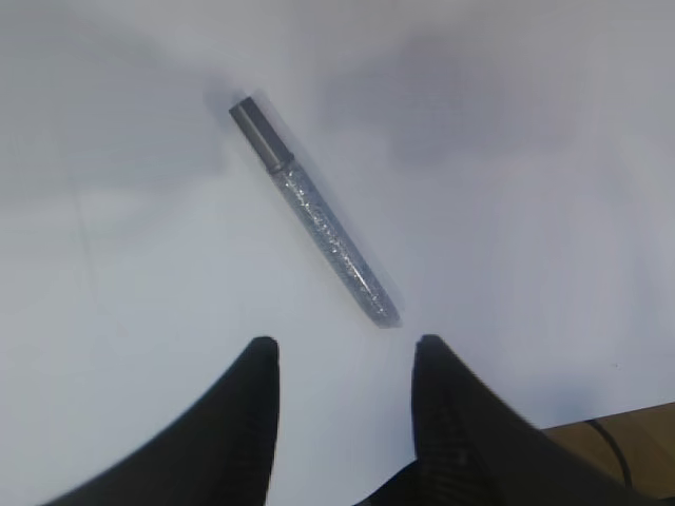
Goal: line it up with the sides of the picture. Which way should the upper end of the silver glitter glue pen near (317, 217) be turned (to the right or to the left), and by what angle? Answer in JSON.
{"turn": "right", "degrees": 34}
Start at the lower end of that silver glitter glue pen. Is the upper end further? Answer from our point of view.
no
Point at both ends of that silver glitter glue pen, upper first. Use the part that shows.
(239, 102) and (391, 328)
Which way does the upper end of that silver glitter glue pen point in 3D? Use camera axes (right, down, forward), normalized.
[-0.53, -0.79, -0.32]
